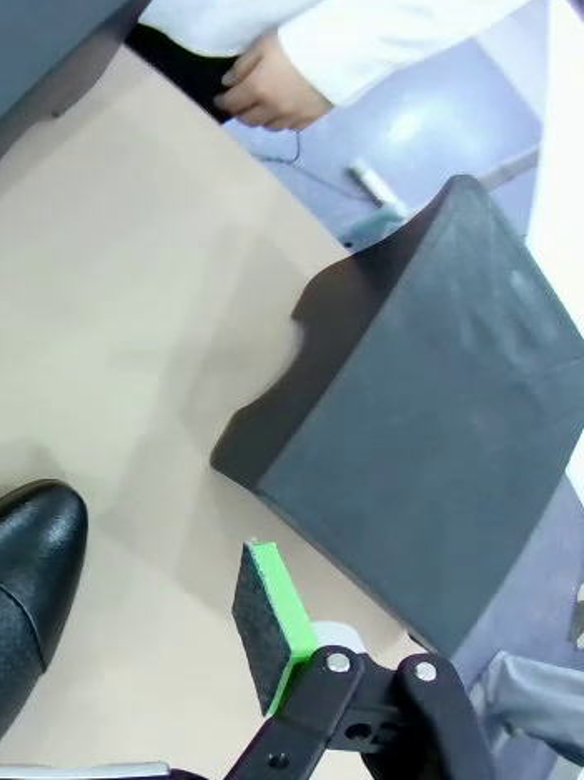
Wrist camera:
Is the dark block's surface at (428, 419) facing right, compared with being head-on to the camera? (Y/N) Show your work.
Normal (right, down, forward): x=0.46, y=0.06, z=-0.89
Result: Y

